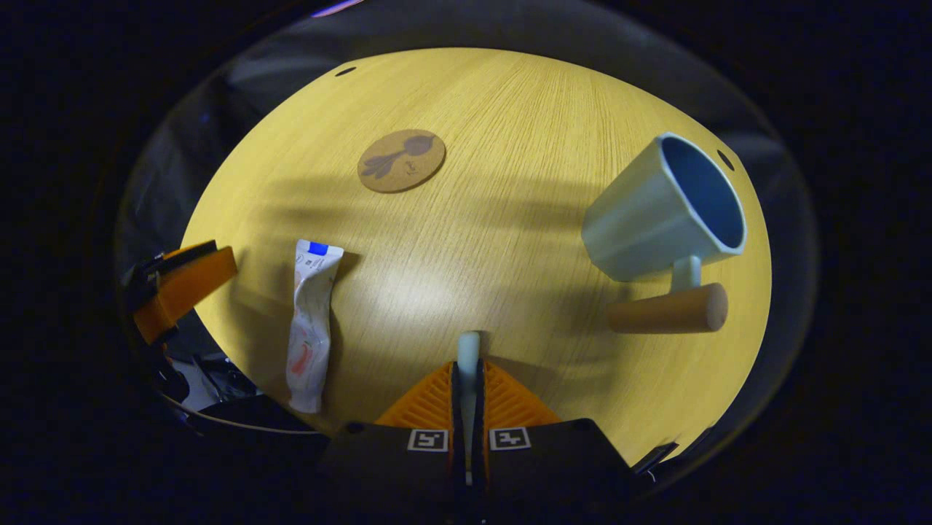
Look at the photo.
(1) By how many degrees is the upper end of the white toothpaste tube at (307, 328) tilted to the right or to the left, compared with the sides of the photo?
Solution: 4° right
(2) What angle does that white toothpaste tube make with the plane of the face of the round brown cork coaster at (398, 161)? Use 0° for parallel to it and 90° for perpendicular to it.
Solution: 3°
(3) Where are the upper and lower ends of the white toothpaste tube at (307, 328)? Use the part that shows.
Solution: (323, 243) and (311, 413)
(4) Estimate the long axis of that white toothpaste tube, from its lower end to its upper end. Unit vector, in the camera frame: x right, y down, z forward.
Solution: [0.18, -0.97, 0.14]
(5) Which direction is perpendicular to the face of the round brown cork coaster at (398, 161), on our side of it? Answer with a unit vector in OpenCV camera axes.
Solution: [-0.06, -0.21, -0.98]
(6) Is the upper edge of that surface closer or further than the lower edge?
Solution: Further
